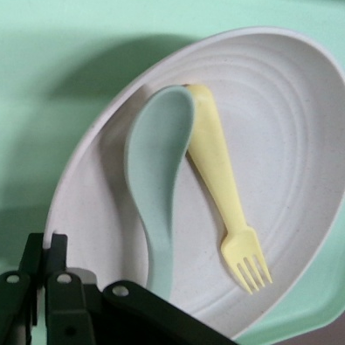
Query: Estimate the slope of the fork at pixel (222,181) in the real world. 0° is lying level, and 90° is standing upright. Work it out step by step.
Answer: Ends: upper (192,83); lower (255,293)
Axis, lower to upper (right, down, forward): (-0.27, -0.79, -0.55)
Up: (0.61, 0.32, -0.73)
Result: 1 degree
